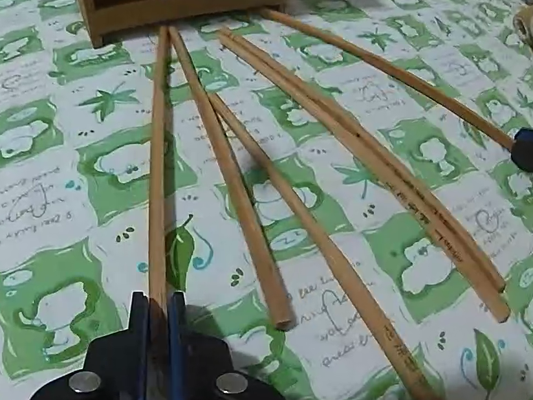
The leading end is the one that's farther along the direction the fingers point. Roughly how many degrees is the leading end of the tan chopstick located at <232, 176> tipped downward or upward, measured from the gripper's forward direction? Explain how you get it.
Ends: upper <170, 27>; lower <285, 328>
Axis, lower to upper (right, down, forward): (-0.33, -0.77, 0.54)
Fingers: (-0.27, -0.25, 0.93)
Result: 37° up

